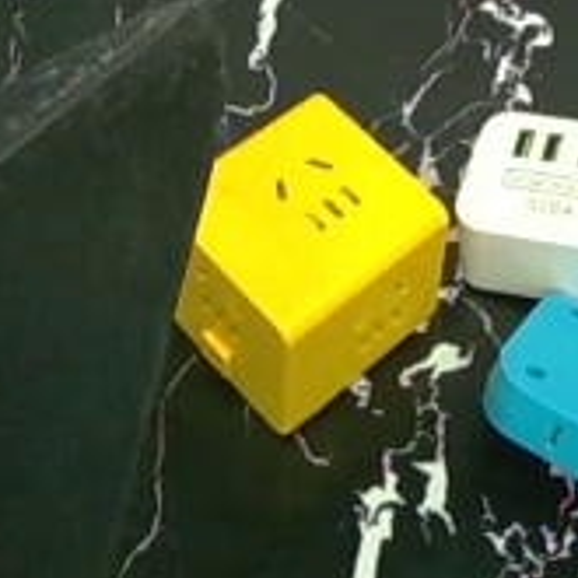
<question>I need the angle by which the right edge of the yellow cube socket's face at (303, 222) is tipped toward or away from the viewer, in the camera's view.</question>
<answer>1 degree away</answer>
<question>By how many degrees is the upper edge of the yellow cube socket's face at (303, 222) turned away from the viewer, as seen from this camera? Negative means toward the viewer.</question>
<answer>33</answer>
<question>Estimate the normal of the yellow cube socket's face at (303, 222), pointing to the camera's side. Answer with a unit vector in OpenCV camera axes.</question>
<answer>x=0.01, y=-0.51, z=-0.86</answer>
